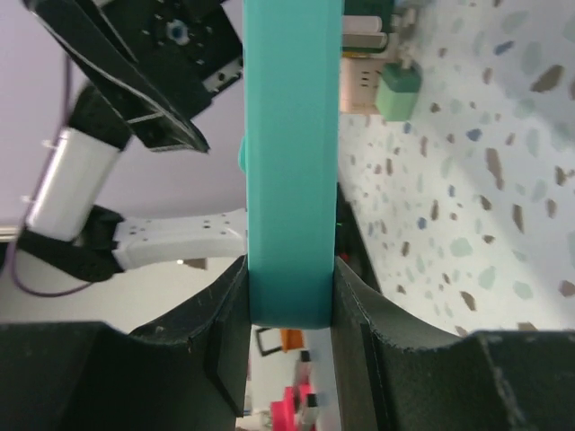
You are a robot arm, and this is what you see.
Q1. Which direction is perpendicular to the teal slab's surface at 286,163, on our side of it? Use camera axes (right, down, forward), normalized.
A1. x=-0.01, y=0.14, z=-0.99

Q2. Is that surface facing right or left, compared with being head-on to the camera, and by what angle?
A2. 1° left

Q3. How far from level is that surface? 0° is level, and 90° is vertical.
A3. 81°

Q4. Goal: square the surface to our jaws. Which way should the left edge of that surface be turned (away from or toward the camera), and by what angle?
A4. Turn it 1° away from the camera

